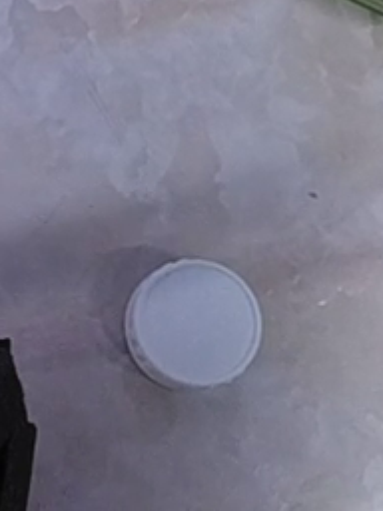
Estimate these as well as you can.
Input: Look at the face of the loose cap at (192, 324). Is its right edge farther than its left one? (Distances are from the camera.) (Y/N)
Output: Y
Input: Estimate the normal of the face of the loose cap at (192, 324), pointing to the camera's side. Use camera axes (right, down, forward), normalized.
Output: [0.24, -0.22, -0.95]
